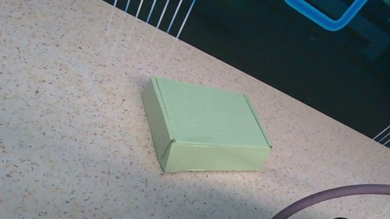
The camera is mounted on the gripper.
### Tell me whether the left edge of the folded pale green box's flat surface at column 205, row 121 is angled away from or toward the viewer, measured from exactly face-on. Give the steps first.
Normal (right, down, forward): (0.42, -0.67, -0.61)
Result: Toward.

